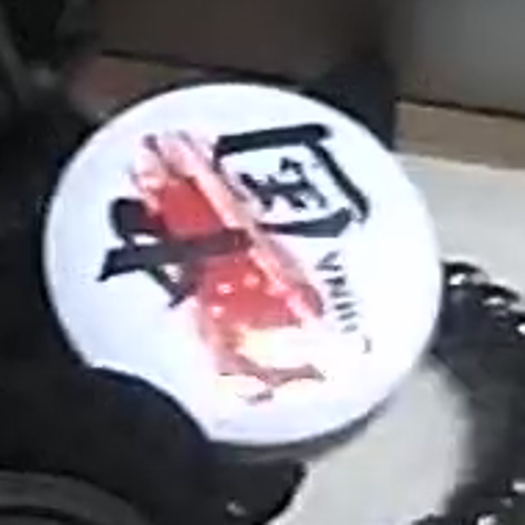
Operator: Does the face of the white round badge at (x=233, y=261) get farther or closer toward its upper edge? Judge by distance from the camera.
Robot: farther
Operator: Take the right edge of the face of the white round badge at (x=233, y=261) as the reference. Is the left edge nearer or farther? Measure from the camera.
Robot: nearer
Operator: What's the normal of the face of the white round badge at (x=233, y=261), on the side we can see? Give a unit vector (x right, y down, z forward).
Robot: (0.19, -0.47, -0.86)
